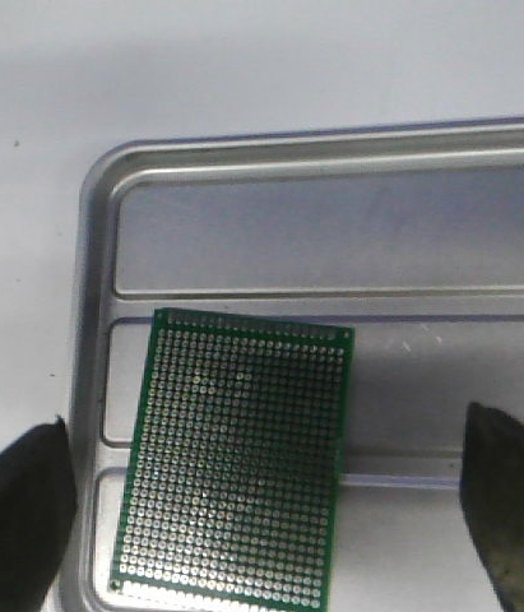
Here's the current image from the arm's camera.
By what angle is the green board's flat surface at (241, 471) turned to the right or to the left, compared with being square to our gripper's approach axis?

to the left by 11°

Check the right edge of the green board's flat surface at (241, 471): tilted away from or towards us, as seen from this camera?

towards us

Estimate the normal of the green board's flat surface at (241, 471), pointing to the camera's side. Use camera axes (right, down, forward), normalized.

(-0.17, -0.19, -0.97)

